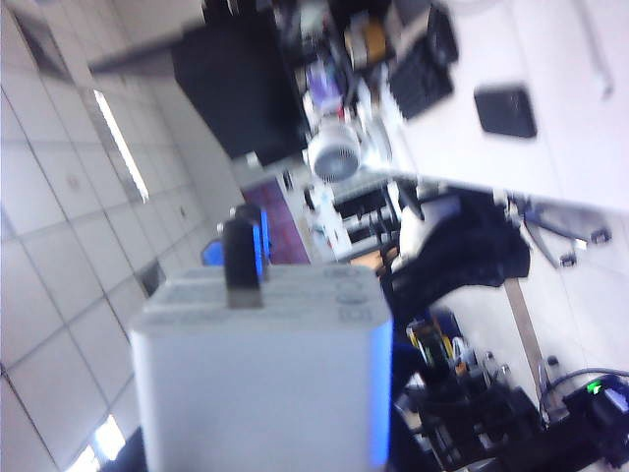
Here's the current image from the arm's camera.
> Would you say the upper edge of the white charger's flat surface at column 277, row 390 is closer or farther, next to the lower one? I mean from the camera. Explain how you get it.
Normal (right, down, forward): (-0.05, 0.08, -1.00)
Result: Closer.
